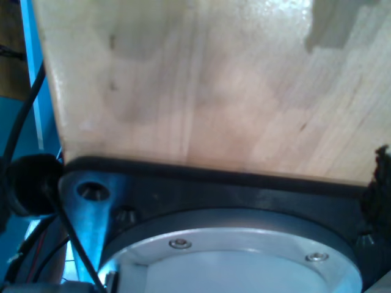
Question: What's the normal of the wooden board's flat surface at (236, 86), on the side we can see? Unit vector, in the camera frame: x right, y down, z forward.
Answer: [-0.02, 0.71, -0.70]

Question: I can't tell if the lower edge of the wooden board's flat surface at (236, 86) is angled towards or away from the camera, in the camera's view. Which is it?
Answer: Away.

